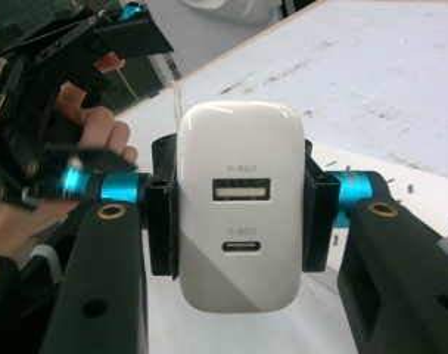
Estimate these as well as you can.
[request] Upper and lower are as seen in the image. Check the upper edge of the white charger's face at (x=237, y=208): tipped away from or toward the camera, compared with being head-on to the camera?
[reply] Toward.
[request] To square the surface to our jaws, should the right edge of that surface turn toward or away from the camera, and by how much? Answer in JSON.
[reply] {"turn": "away", "degrees": 4}
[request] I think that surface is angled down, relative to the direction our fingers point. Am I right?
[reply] No.
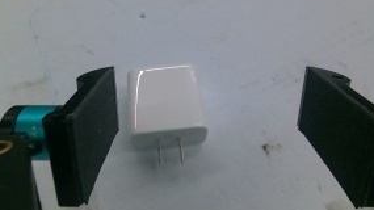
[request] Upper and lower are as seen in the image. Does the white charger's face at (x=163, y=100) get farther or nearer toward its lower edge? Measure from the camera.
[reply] Nearer.
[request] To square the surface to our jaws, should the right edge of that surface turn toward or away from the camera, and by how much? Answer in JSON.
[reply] {"turn": "toward", "degrees": 1}
